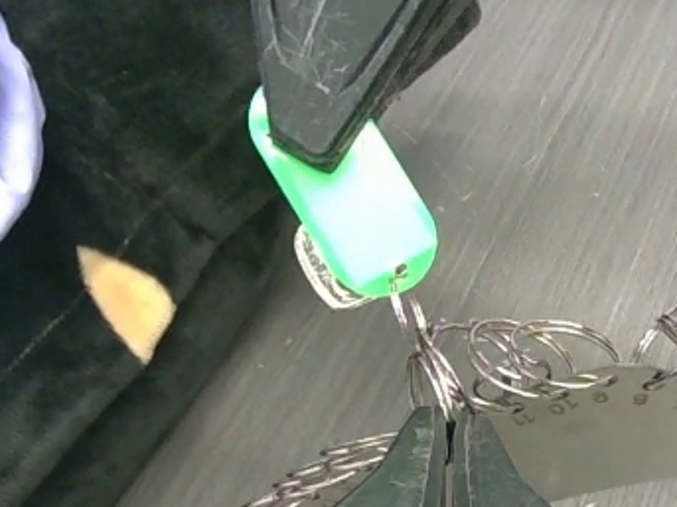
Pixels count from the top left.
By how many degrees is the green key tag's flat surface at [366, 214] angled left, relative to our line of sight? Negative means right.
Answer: 0
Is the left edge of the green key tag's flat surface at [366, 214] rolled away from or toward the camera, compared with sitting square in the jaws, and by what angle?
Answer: toward by 6°
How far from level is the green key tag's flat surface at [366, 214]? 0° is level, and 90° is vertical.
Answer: 34°
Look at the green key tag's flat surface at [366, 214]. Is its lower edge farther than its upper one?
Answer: no
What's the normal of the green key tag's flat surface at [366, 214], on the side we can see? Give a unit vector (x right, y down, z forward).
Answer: (-0.03, -0.20, -0.98)
